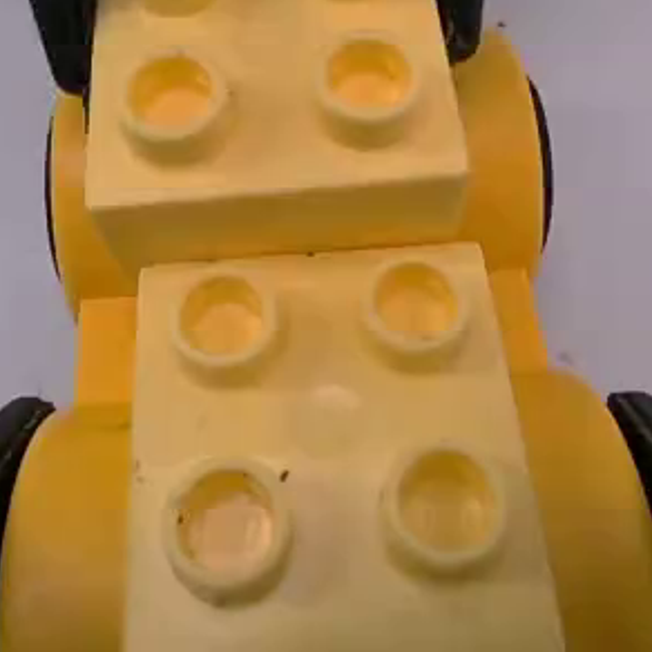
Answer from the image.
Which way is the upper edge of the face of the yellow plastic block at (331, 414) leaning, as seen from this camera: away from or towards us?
away
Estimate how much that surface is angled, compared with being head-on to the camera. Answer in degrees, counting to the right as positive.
2
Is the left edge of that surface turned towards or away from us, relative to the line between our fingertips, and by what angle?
3° towards
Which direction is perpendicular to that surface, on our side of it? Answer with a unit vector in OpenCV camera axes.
x=0.04, y=-0.41, z=-0.91
